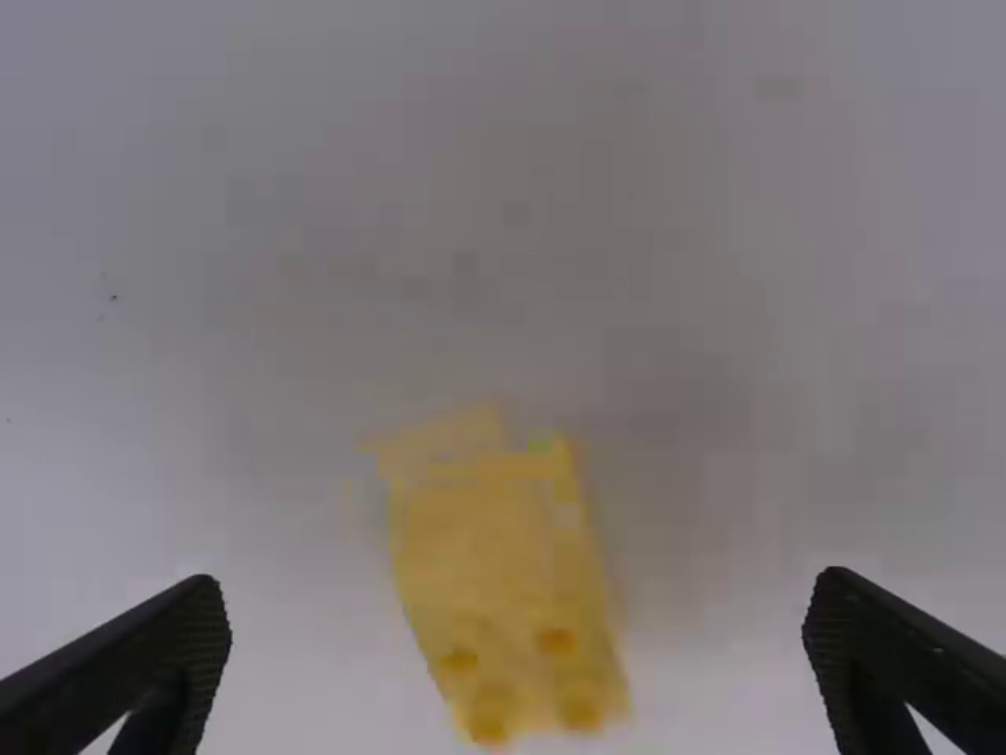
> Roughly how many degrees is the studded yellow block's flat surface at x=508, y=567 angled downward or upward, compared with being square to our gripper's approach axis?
5° up.
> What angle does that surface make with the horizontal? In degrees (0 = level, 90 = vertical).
1°.
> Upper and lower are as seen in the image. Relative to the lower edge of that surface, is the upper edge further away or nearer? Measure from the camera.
Nearer.
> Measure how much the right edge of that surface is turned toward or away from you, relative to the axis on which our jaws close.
3° toward.
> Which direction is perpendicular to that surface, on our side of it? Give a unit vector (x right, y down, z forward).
x=-0.08, y=0.36, z=-0.93
